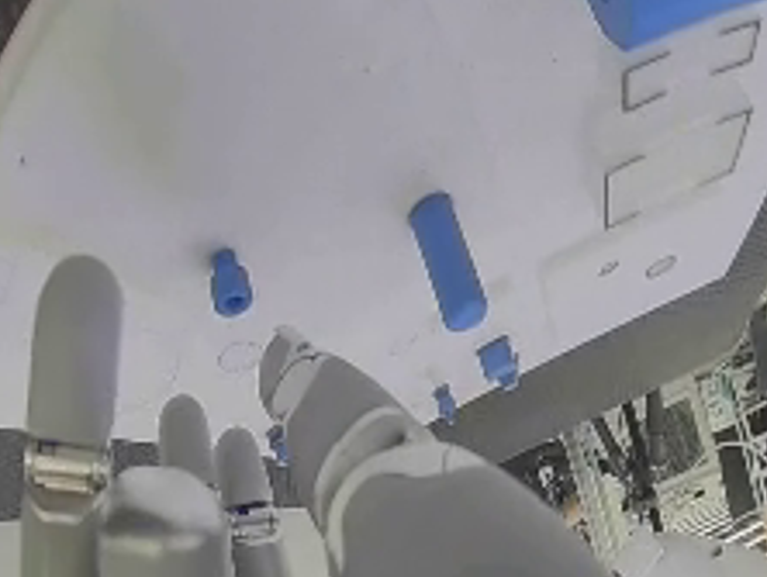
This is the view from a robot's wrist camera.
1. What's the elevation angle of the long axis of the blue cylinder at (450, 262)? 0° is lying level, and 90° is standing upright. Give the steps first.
Ends: upper (423, 198); lower (474, 326)
Axis, lower to upper (right, down, forward): [-0.34, -0.80, 0.50]
Up: [0.30, 0.82, -0.49]
Result: 87°.
